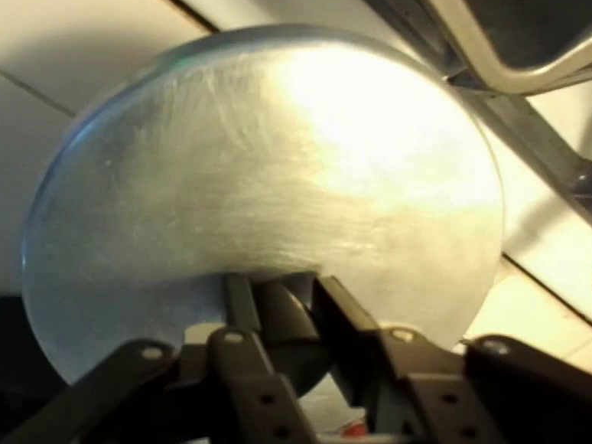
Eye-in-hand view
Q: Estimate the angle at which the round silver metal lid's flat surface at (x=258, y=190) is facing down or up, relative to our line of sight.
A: 27 deg down
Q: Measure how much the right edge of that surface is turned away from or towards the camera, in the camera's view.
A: 14 deg away
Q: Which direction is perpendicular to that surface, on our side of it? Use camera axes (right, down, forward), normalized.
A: x=0.27, y=0.48, z=-0.83
